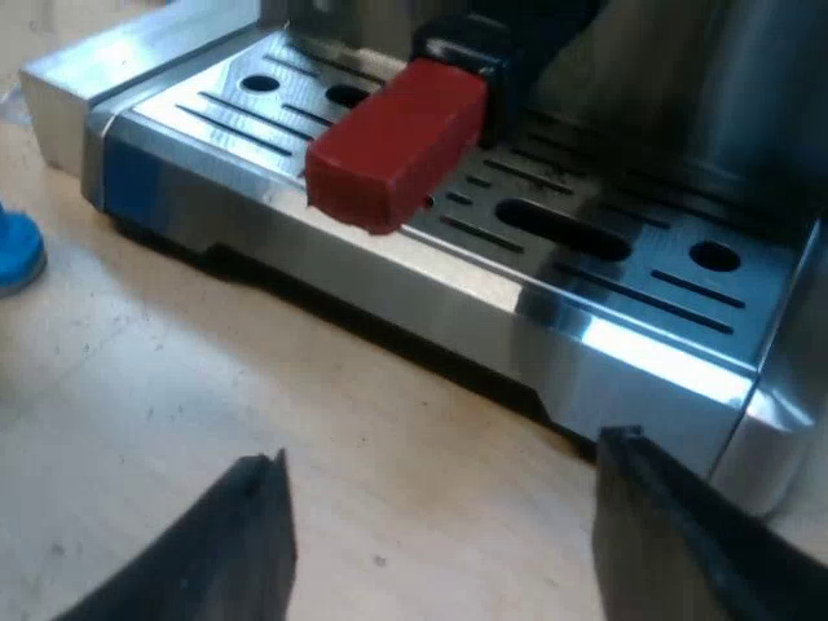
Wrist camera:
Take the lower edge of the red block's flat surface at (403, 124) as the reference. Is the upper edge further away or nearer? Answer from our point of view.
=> Further away.
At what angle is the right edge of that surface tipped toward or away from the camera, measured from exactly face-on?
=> Away from the camera by 5 degrees.
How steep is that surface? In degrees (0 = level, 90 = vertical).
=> 1 degree.
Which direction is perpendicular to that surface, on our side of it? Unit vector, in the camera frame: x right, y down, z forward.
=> x=0.05, y=-0.73, z=-0.68
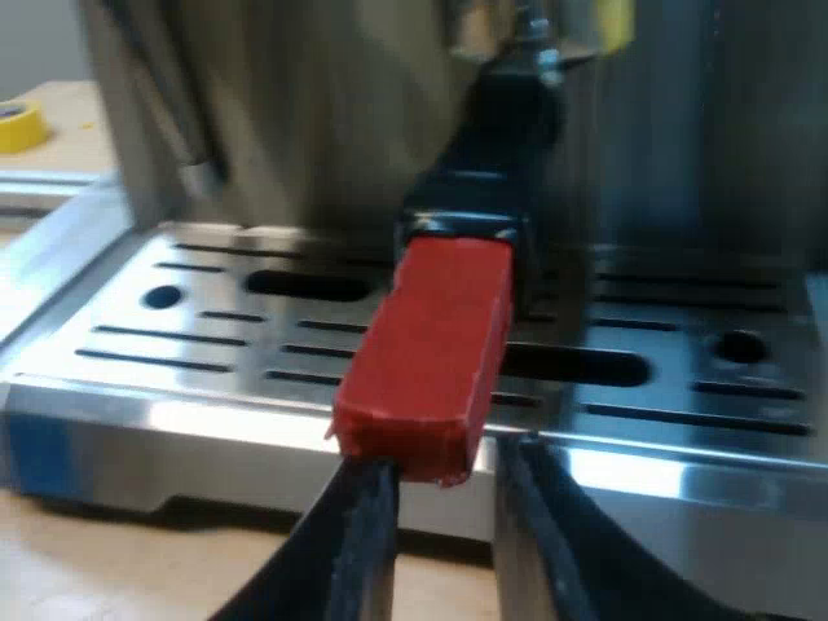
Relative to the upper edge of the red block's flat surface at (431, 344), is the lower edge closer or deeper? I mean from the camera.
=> Closer.
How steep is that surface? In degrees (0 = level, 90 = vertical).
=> 4 degrees.
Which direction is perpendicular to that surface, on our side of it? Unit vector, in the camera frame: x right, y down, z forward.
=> x=-0.08, y=-0.78, z=-0.62
